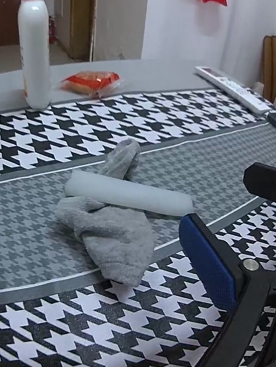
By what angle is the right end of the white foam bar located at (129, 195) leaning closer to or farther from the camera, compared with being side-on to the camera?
farther by 14 degrees
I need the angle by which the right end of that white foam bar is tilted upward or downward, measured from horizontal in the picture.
down by 12 degrees
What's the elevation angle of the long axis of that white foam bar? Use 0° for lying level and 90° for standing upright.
8 degrees
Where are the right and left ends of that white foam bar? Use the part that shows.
(193, 208) and (66, 180)
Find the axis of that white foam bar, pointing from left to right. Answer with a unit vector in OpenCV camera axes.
(0.94, 0.22, 0.24)
